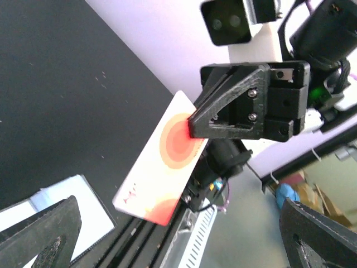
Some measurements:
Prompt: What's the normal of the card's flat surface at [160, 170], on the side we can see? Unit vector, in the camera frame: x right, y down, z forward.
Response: (0.72, 0.13, -0.68)

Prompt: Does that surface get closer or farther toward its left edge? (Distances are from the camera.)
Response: Closer

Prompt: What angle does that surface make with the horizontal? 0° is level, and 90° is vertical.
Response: 43°

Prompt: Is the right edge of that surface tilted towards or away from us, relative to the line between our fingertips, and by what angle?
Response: 47° away from us

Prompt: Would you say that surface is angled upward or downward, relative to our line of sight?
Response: Downward

